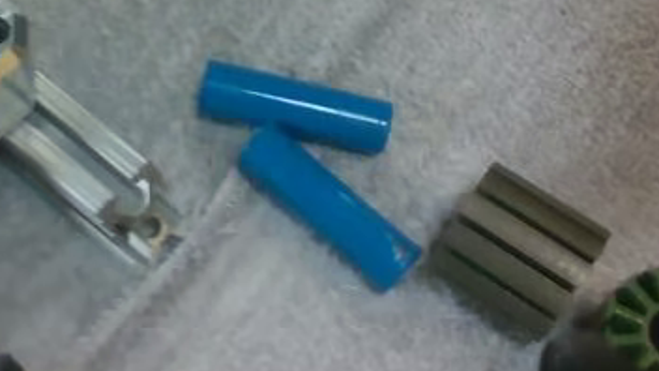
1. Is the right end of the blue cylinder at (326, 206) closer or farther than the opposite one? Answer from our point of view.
closer
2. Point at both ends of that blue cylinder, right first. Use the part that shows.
(405, 272) and (249, 141)
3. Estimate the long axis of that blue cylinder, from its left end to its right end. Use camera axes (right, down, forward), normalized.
(0.75, 0.63, -0.20)
